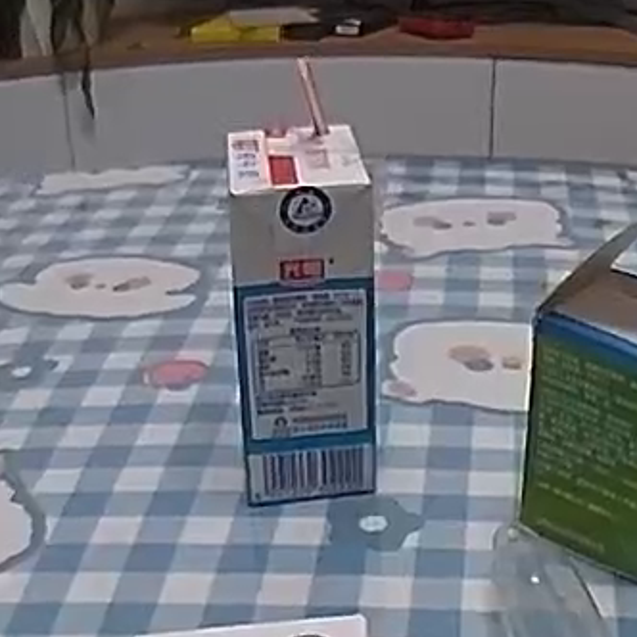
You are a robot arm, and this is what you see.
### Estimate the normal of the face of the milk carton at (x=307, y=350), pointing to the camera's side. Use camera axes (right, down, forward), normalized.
[0.10, 0.40, -0.91]

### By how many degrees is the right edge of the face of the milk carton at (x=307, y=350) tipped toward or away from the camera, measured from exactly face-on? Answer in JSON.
{"direction": "away", "degrees": 6}

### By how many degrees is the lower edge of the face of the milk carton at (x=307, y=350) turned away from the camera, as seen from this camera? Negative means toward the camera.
26

